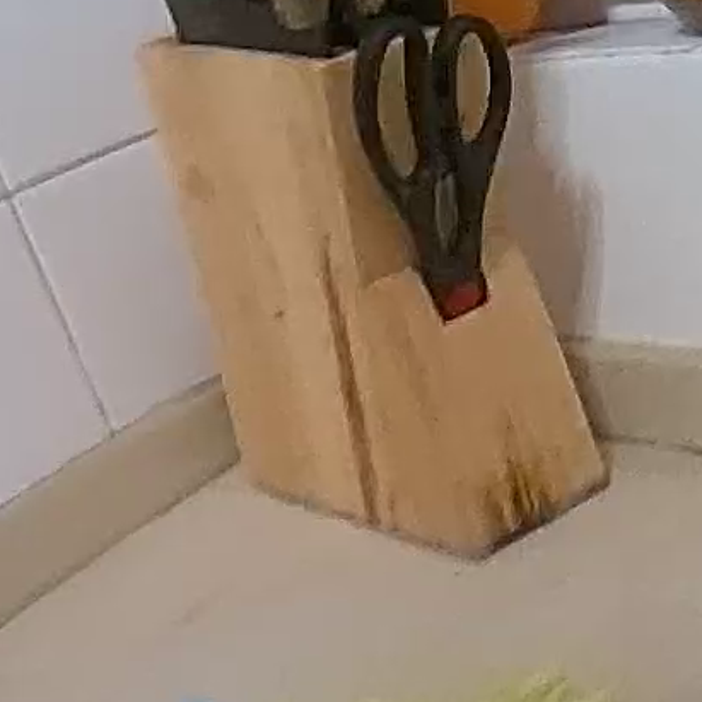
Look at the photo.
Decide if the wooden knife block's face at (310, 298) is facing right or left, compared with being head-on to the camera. left
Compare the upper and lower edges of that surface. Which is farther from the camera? lower
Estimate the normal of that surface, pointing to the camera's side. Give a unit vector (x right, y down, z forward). x=-0.75, y=0.38, z=-0.54
